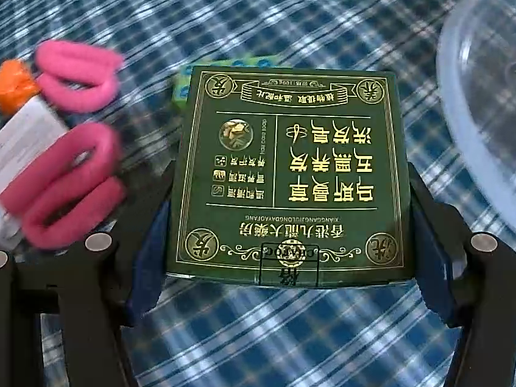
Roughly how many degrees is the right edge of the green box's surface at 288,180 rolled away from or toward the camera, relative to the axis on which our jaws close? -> away from the camera by 1°
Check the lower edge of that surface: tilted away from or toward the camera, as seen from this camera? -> toward the camera
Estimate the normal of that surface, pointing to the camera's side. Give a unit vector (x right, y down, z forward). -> x=-0.04, y=-0.20, z=-0.98
